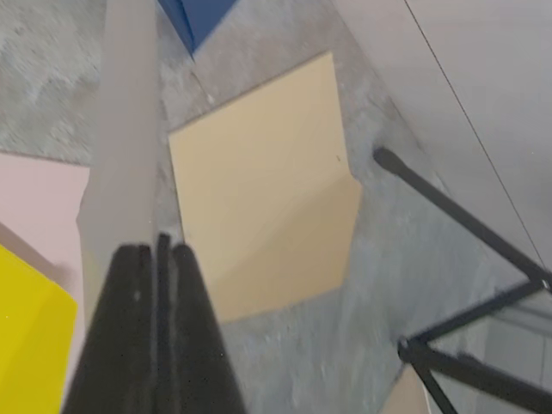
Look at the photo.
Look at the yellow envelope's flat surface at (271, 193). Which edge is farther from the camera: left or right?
Right

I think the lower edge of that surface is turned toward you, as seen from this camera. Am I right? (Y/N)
N

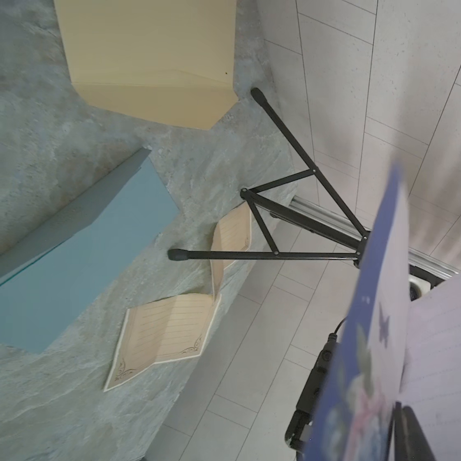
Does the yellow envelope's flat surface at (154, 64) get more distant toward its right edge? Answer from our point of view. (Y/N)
Y

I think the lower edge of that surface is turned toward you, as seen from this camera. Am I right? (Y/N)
N

